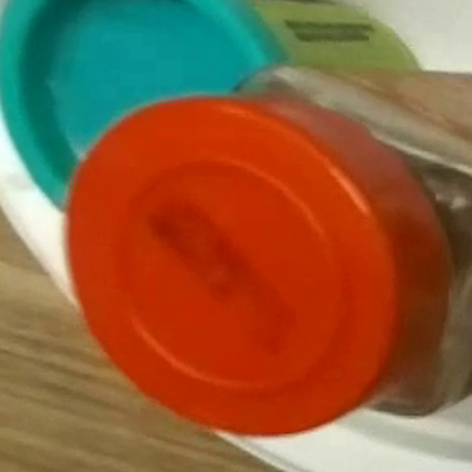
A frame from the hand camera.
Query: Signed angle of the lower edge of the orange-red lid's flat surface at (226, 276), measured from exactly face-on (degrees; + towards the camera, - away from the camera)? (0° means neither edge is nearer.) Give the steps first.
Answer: Normal (right, down, forward): (-0.51, 0.13, -0.85)
Result: -11
